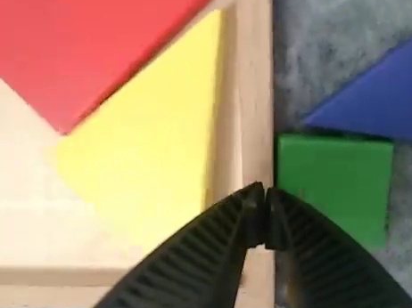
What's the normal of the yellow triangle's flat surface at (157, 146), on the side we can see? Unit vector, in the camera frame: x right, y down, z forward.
[-0.25, 0.27, -0.93]
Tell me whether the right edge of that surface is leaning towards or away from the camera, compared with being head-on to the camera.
towards
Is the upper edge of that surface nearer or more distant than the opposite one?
nearer
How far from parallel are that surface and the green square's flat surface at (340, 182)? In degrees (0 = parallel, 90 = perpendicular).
1 deg
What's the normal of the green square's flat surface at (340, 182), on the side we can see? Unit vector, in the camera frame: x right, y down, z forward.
[-0.23, 0.28, -0.93]
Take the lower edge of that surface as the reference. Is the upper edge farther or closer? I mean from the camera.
closer
